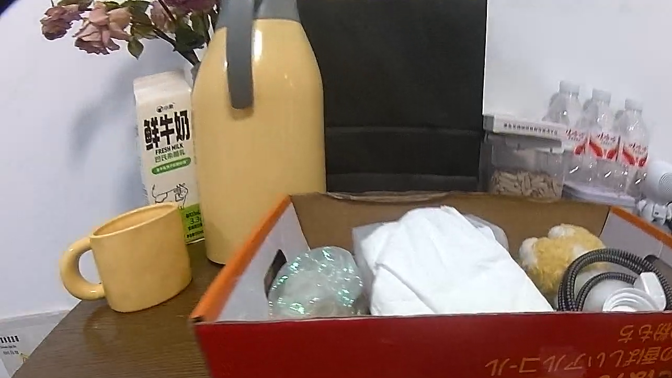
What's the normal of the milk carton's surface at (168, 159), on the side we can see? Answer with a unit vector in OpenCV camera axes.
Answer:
x=0.50, y=0.12, z=-0.86
